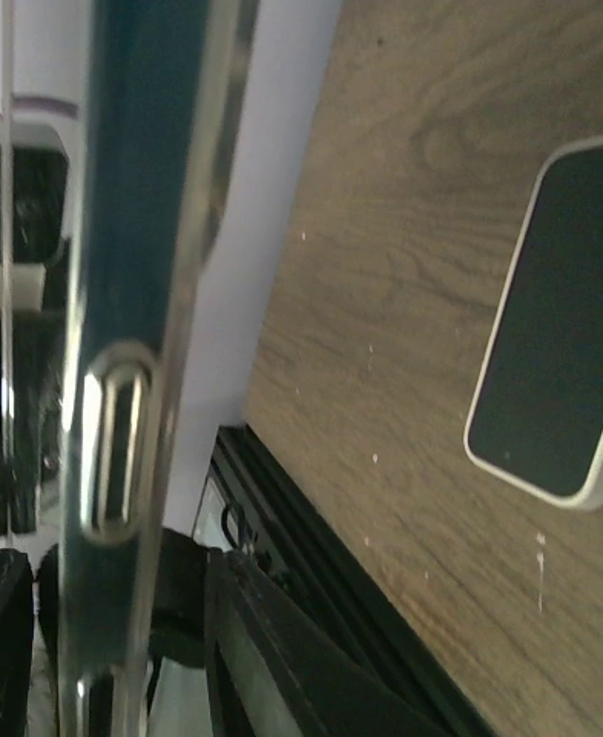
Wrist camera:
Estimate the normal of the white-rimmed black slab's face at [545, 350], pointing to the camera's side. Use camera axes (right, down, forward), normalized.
(-0.90, -0.16, -0.41)

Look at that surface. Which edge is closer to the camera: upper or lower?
The lower edge.

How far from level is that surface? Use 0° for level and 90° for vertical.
1 degree.

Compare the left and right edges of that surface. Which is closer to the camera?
The right edge.

